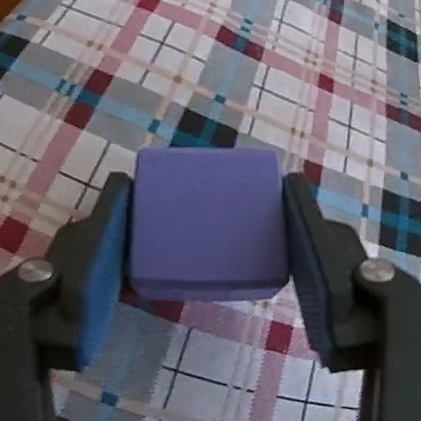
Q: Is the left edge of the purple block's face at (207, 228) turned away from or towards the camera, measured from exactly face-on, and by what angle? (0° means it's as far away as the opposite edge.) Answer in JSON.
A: {"direction": "towards", "degrees": 5}
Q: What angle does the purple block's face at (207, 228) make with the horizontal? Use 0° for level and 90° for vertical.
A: 12°
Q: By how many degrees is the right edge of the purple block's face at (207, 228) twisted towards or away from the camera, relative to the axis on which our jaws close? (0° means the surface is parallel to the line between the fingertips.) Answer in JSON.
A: {"direction": "away", "degrees": 4}
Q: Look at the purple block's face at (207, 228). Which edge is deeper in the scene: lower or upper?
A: the upper edge
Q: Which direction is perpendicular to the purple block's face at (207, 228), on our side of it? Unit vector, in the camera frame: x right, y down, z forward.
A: [0.10, -0.28, -0.96]
